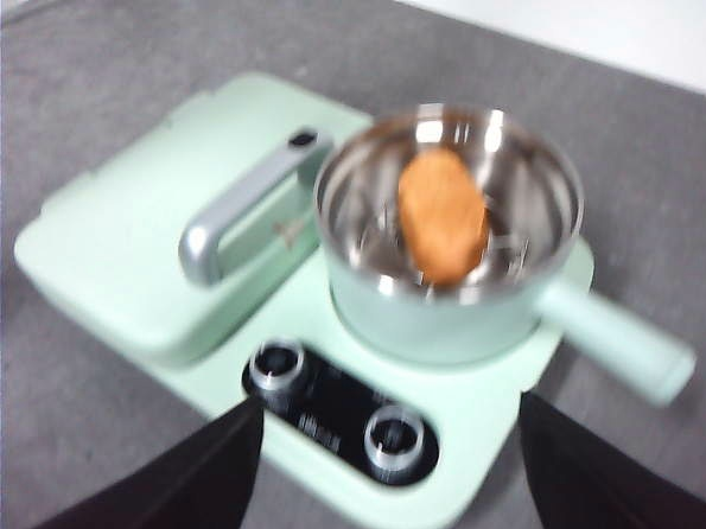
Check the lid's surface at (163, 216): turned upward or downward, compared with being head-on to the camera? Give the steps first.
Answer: Normal (right, down, forward): x=-0.07, y=-0.61, z=-0.79
Result: up
